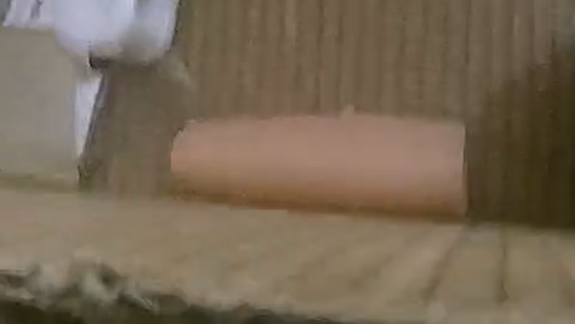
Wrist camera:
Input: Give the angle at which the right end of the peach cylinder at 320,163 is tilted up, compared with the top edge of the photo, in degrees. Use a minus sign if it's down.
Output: -2
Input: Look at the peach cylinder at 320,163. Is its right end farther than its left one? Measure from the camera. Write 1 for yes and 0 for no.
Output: 0
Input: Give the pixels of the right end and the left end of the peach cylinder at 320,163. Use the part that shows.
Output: 470,168 and 170,159
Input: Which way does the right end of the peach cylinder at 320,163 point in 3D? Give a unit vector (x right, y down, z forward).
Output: [0.95, 0.03, -0.31]
